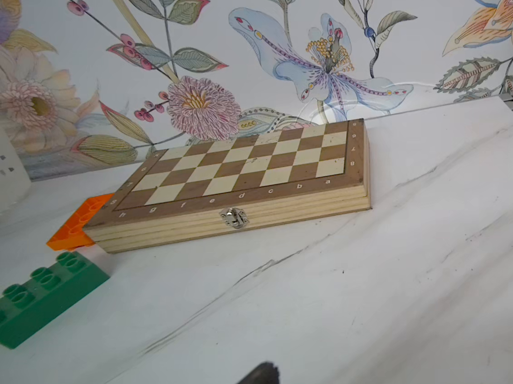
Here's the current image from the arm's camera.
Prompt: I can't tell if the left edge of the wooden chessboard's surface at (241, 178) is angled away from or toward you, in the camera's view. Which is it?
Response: away

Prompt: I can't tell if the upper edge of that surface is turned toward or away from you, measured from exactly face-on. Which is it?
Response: away

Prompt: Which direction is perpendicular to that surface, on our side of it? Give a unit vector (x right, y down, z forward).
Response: [-0.39, -0.76, -0.51]

